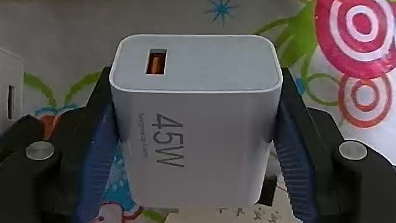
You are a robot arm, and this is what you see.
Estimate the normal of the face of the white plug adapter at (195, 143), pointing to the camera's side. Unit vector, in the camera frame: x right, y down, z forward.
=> [-0.01, 0.72, -0.70]
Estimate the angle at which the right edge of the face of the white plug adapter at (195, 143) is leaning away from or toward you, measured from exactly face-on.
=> 1° toward me
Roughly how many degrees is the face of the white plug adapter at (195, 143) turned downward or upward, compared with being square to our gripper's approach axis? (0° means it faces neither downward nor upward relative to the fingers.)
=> 11° downward
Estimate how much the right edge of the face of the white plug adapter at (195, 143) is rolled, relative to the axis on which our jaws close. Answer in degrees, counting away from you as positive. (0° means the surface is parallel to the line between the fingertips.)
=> -1
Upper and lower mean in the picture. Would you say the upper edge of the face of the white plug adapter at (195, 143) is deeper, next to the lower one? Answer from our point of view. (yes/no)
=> no
